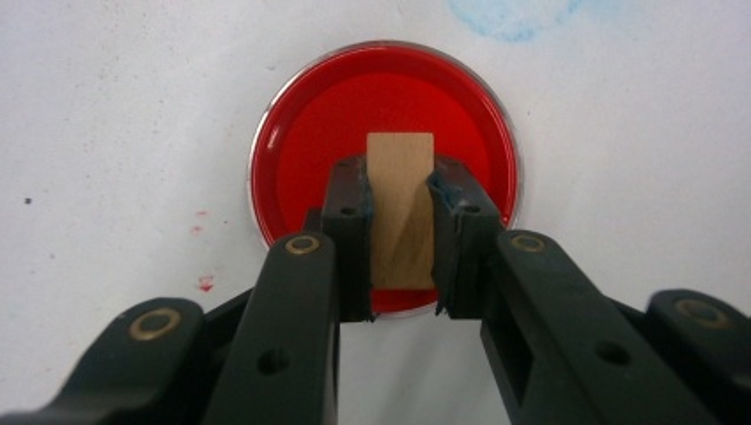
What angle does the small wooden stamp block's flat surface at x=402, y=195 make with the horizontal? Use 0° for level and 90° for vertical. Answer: 6 deg
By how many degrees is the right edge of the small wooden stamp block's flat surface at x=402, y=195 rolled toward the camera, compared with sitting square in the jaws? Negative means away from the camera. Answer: 1
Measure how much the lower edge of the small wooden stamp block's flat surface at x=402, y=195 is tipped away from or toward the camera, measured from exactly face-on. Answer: Away from the camera by 3 deg
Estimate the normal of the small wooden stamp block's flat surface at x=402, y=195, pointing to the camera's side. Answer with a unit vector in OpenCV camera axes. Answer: (-0.03, 0.09, -1.00)
